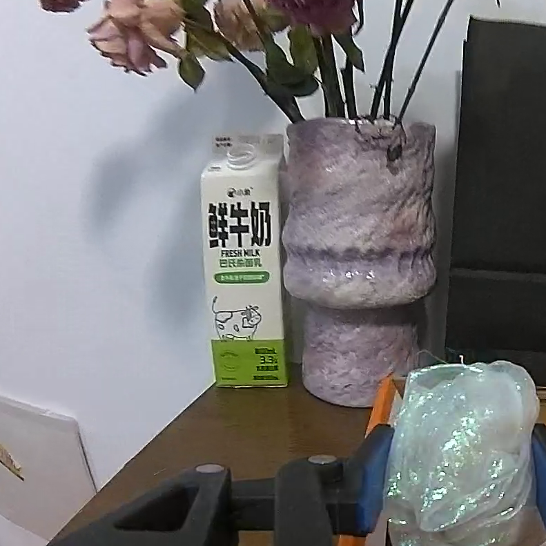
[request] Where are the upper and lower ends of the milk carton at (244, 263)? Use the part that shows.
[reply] (243, 137) and (253, 388)
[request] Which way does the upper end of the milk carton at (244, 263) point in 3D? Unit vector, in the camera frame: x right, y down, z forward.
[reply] [-0.04, -0.98, -0.19]
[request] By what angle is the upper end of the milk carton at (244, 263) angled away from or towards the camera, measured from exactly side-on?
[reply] Towards by 10 degrees
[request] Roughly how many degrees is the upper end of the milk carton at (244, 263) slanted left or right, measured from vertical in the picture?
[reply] Left by 2 degrees
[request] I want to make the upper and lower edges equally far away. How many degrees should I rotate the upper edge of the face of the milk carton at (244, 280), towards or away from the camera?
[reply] Turn it away from the camera by 13 degrees
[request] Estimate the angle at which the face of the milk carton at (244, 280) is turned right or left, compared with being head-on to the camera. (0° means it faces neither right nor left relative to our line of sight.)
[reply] Left by 13 degrees
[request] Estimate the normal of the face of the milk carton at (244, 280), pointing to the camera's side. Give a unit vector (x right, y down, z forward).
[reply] [-0.16, 0.20, -0.97]
